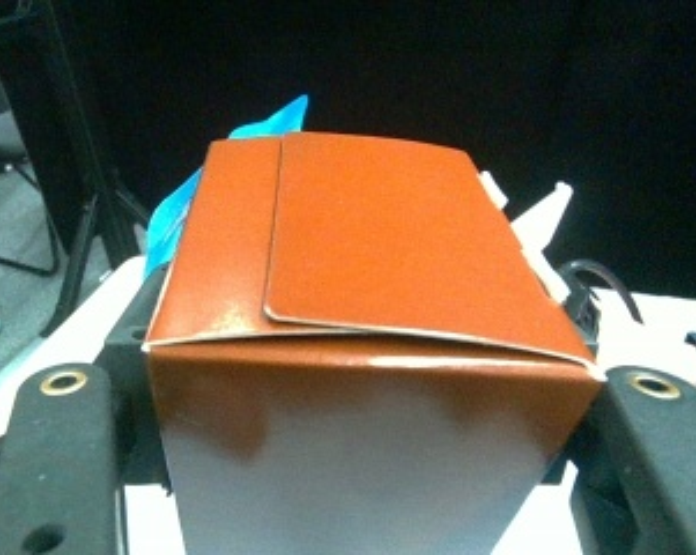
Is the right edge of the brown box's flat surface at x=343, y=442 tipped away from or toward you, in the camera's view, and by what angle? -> 5 degrees away from me.
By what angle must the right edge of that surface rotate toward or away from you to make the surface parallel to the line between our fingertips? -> Turn it 2 degrees away from me.
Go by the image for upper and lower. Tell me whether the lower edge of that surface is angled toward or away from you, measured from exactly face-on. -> Away from me.
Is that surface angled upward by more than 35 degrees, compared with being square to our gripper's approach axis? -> Nope.
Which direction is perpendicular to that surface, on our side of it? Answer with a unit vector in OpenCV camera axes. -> x=0.08, y=0.58, z=-0.81
